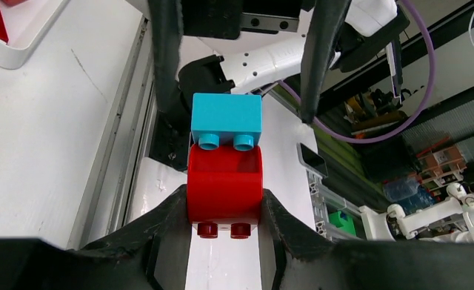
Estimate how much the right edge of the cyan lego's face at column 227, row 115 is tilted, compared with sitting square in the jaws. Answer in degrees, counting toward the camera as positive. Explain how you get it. Normal (right, down, forward): [0.02, -0.21, -0.98]
Line between the fingertips: [1.00, 0.01, -0.01]
Result: -1
